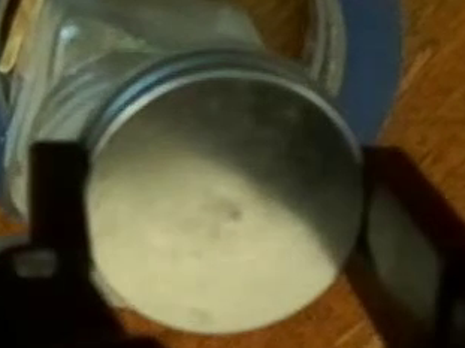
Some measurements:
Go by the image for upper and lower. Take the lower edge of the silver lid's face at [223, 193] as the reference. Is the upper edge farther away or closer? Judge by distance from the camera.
closer

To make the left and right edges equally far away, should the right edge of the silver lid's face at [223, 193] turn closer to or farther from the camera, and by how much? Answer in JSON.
{"turn": "closer", "degrees": 8}

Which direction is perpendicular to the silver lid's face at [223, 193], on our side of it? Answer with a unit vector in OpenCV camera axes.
x=0.14, y=0.29, z=-0.95

